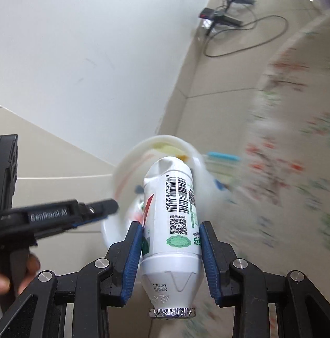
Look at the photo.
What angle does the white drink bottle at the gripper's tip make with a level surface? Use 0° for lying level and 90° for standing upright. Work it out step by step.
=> Ends: lower column 173, row 318; upper column 166, row 156
Axis, upper to lower (right, down, forward): (0.02, 0.71, -0.70)
Up: (-0.63, -0.33, -0.71)
Result: 14°
